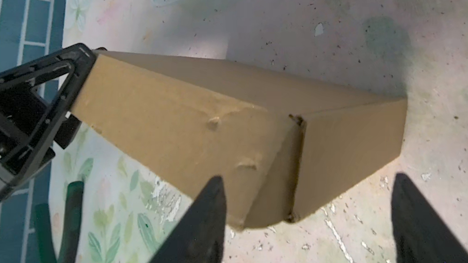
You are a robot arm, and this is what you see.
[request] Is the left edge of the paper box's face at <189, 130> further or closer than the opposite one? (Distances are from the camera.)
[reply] Further
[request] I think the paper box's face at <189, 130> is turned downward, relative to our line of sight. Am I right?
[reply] No
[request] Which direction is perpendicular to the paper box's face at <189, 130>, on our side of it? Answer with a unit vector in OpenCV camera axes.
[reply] (-0.69, -0.16, -0.71)
